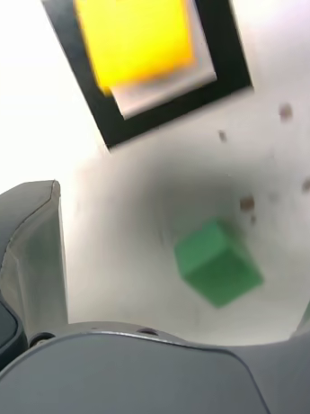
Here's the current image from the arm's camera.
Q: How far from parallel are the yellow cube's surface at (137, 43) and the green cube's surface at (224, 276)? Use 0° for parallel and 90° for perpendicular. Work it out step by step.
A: Normal (right, down, forward): x=0.10, y=0.45, z=-0.89
Other normal: x=0.11, y=0.42, z=-0.90
Result: 1°.
